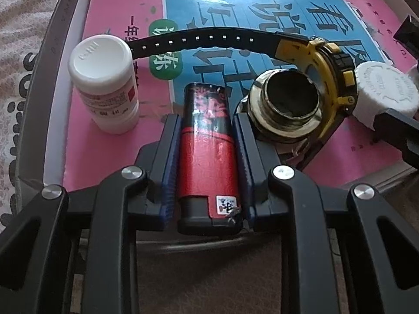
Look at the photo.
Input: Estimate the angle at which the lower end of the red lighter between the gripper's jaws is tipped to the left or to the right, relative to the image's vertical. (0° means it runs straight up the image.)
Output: Right by 1°.
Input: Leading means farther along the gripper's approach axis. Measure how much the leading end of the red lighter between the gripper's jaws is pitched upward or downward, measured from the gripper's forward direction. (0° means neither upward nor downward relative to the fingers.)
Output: Up by 24°.
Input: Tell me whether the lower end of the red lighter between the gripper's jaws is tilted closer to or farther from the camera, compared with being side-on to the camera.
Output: Closer.
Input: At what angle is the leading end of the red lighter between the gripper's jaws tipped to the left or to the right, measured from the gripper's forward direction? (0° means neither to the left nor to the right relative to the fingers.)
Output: Left by 1°.
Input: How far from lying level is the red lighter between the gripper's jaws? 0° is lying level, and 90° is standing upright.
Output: 12°.
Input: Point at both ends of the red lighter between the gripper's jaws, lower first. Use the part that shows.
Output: (209,236) and (205,83)
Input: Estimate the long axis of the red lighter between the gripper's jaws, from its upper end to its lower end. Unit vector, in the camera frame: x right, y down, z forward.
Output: x=0.02, y=0.88, z=-0.48
